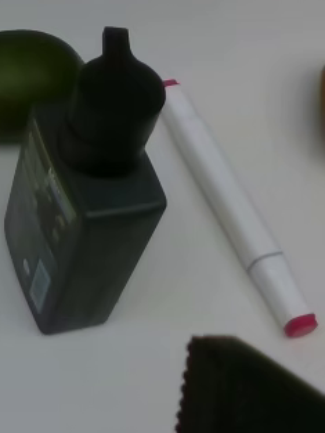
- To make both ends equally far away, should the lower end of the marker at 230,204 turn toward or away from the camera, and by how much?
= turn it 25° away from the camera
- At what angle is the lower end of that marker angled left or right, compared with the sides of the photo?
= 30° right
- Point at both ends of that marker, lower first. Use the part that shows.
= 304,334 and 161,83
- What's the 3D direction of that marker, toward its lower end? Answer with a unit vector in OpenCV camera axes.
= (0.38, 0.82, -0.43)
